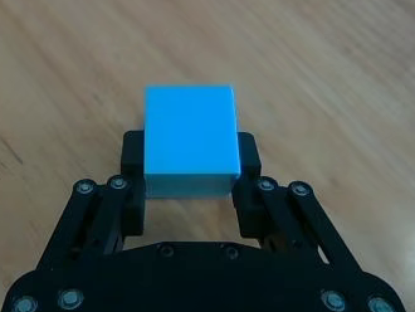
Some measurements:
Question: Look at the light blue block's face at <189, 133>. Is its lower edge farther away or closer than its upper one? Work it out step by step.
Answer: Normal (right, down, forward): [0.07, -0.39, -0.92]
Result: closer

